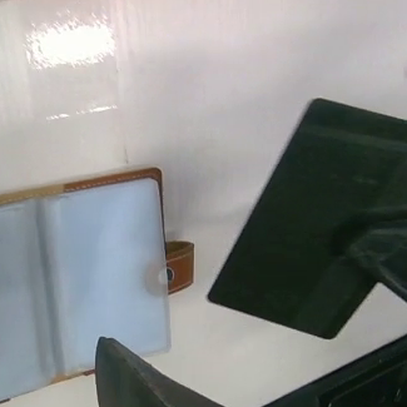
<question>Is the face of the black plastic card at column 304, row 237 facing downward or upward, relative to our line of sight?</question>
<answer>Down</answer>
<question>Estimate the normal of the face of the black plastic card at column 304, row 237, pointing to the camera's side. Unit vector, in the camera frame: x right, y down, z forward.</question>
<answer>[0.02, 0.31, -0.95]</answer>
